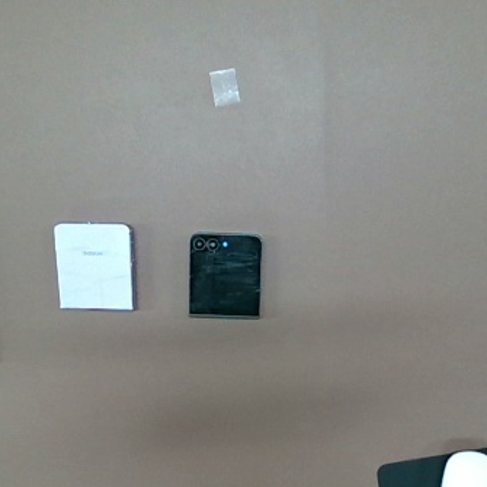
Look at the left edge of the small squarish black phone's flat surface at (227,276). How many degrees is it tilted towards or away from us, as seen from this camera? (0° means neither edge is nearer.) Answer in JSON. {"direction": "away", "degrees": 3}
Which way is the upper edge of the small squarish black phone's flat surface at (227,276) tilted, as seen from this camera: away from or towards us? towards
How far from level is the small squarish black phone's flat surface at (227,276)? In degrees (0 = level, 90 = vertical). 1°
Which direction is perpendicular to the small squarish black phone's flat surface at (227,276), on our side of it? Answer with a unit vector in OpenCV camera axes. [-0.02, 0.09, -1.00]
